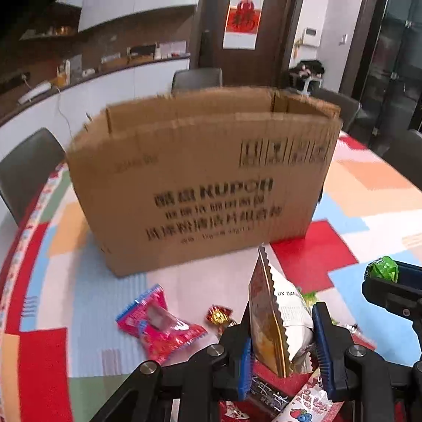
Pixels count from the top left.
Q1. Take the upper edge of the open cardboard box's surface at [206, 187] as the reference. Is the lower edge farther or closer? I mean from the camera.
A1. Farther

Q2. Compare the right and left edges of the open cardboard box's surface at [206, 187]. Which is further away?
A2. The right edge

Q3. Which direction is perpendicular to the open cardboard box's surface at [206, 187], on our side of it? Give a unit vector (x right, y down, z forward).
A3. [0.19, 0.63, -0.75]

